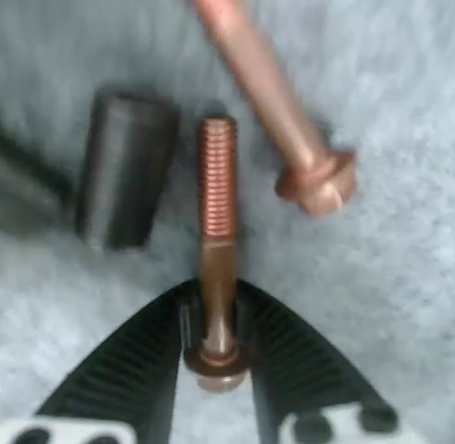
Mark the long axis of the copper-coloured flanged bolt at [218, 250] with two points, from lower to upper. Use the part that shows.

[218, 391] and [218, 115]

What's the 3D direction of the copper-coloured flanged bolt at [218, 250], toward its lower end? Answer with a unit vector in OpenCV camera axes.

x=-0.01, y=0.96, z=0.28

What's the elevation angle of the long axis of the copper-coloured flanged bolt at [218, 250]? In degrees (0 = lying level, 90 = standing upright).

14 degrees.

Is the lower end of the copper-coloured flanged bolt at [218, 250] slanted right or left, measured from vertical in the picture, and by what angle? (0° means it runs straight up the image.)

0 degrees.

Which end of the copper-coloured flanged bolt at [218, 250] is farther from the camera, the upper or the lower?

Lower.

